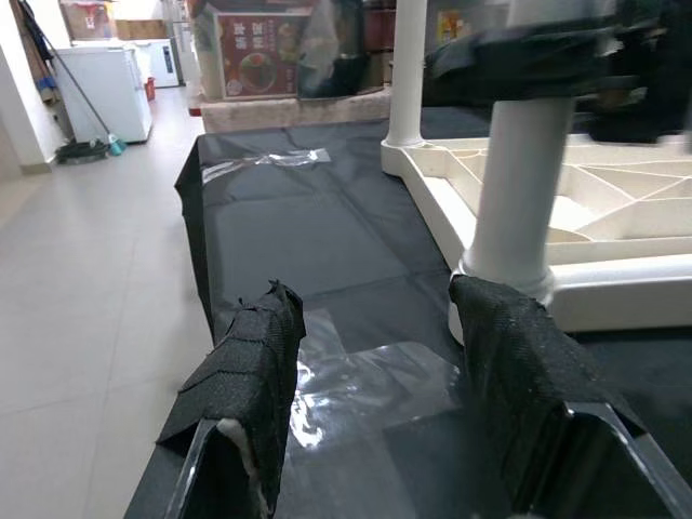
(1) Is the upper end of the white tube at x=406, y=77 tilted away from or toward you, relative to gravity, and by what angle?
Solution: Toward me by 3°.
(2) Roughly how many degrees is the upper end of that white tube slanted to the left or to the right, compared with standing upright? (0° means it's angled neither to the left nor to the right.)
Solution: To the right by 1°.
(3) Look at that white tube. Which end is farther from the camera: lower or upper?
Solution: The lower end.
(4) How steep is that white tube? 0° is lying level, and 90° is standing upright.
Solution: 87°.
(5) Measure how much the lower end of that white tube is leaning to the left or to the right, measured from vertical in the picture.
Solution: To the left by 3°.
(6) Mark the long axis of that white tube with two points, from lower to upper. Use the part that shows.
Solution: x=403, y=146 and x=410, y=0
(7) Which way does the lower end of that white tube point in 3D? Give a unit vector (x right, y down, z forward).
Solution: [0.02, 0.85, 0.52]
